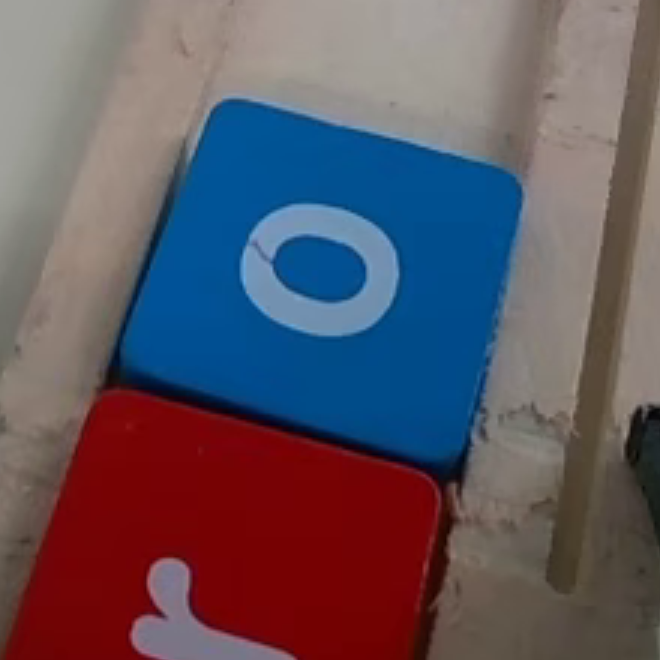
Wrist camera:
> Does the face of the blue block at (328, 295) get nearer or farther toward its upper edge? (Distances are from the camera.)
Farther
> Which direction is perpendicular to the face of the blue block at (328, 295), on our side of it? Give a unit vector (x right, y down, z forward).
[0.11, -0.44, -0.89]
